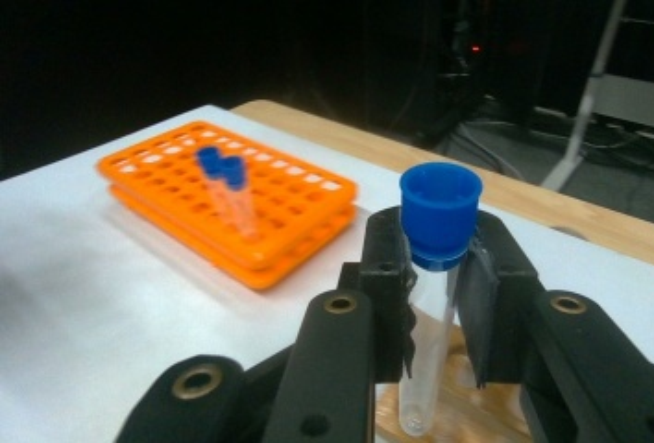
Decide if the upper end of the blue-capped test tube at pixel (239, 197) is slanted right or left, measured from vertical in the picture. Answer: left
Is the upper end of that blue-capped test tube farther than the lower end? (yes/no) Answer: no
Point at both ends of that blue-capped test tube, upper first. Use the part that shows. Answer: (230, 156) and (248, 237)
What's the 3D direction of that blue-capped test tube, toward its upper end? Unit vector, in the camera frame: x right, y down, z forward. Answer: [-0.02, -0.71, -0.71]
